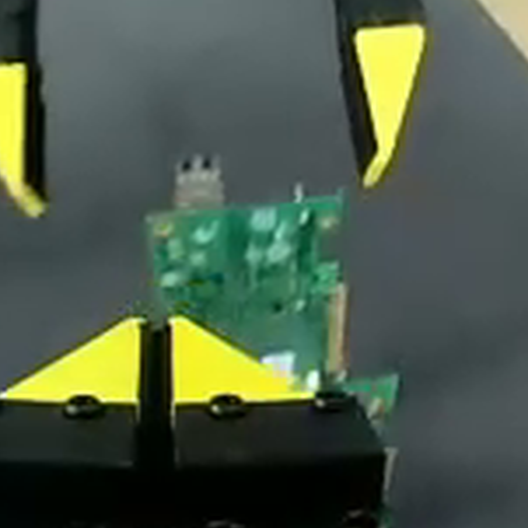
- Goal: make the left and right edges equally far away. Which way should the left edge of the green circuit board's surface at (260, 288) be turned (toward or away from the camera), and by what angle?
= Turn it away from the camera by 11°
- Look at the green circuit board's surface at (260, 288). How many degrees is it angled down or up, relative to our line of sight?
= Down by 45°
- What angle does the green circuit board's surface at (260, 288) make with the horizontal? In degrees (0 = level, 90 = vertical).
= 87°
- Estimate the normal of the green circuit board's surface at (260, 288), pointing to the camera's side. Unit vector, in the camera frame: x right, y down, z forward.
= (0.14, 0.68, -0.72)
